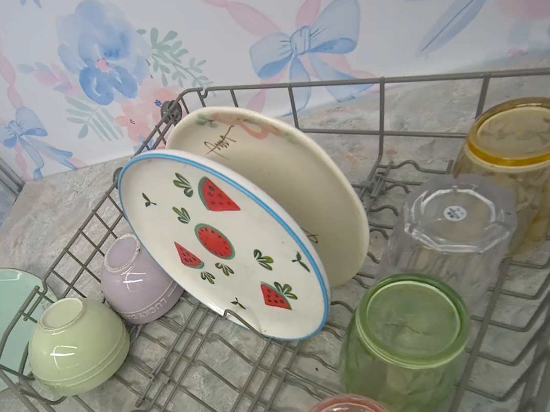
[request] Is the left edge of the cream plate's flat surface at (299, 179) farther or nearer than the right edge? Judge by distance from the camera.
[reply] farther
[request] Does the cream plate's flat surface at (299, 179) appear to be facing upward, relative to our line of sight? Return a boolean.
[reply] false
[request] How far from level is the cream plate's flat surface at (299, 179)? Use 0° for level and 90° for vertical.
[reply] 84°
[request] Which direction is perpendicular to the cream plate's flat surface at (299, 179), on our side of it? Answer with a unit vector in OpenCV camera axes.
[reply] [-0.56, 0.62, -0.55]
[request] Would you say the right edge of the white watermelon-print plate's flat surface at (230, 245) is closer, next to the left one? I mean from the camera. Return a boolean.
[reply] true
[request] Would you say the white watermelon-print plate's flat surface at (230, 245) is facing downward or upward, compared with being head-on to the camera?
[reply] down
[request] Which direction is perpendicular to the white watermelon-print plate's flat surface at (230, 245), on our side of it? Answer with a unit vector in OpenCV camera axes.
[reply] [-0.47, 0.65, -0.60]
